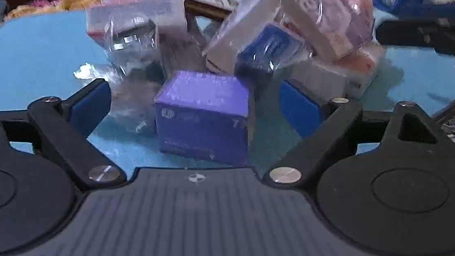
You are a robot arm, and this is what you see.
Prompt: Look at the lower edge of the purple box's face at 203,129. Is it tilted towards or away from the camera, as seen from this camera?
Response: away

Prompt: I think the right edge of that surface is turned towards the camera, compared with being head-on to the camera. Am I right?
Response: yes

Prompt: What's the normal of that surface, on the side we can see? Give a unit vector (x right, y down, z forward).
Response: [-0.16, 0.62, -0.76]

